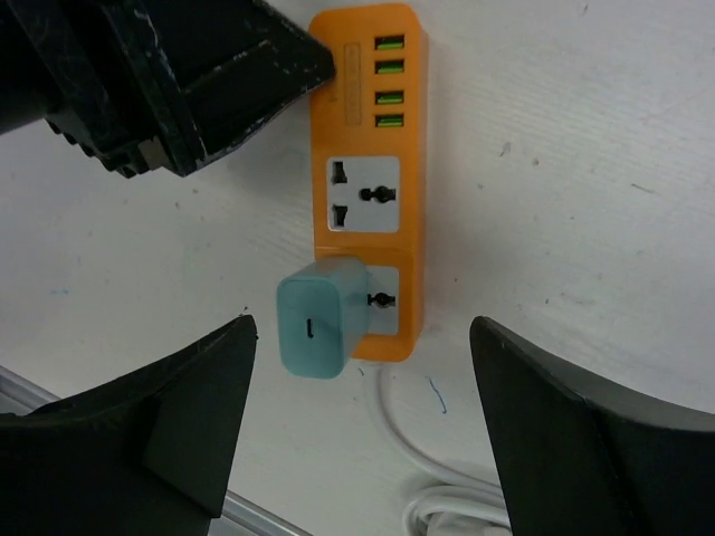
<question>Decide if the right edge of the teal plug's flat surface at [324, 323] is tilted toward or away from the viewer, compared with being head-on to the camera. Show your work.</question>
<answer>Normal (right, down, forward): [-0.19, 0.23, -0.96]
Result: Toward</answer>
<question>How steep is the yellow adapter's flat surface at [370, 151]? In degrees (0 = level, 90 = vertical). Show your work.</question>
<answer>Normal (right, down, forward): [-0.24, 0.20, -0.95]
Up: [-0.26, 0.21, -0.94]
Result: 1 deg</answer>
